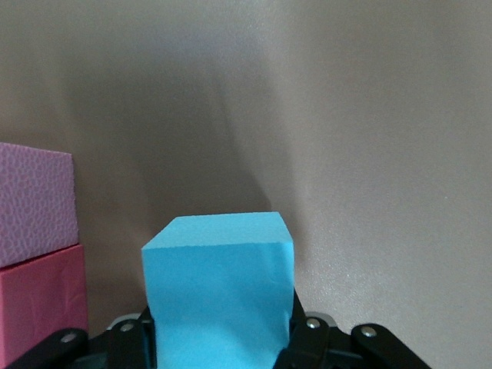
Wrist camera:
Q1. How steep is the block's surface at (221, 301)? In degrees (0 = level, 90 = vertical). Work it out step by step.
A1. Normal (right, down, forward): (0.00, 0.11, -0.99)
Up: (-0.07, 0.00, -1.00)
Result: 7 degrees

